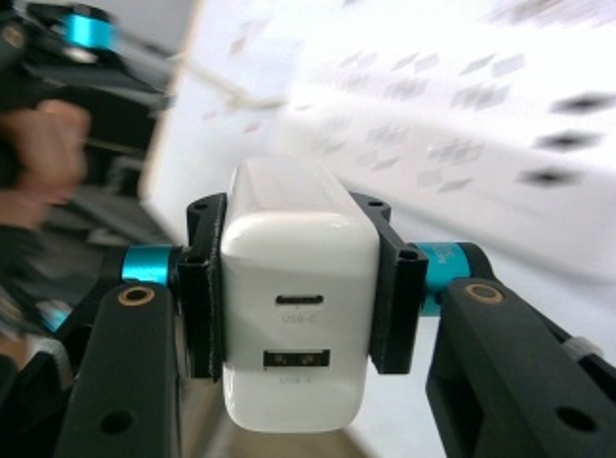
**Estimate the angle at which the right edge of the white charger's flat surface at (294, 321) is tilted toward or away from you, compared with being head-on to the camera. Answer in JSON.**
{"direction": "away", "degrees": 7}

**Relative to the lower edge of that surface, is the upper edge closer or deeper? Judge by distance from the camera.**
closer

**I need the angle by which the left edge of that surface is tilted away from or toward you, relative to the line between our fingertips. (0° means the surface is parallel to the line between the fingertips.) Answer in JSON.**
{"direction": "away", "degrees": 1}

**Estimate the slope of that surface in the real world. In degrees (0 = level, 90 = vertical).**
61 deg

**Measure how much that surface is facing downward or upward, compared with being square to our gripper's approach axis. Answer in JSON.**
{"direction": "down", "degrees": 1}

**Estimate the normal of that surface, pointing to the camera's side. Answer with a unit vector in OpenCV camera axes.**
[0.14, 0.32, -0.94]

